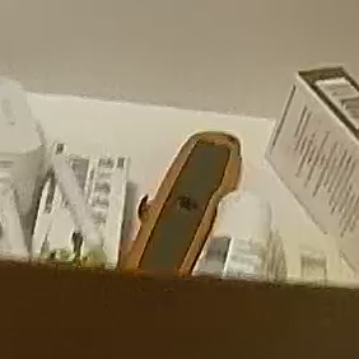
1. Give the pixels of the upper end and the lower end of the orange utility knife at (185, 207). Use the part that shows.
(225, 133) and (144, 282)
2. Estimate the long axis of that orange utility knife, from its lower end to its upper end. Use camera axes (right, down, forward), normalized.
[0.33, -0.56, 0.76]
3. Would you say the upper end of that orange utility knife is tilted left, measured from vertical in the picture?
No
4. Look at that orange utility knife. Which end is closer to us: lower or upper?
The lower end
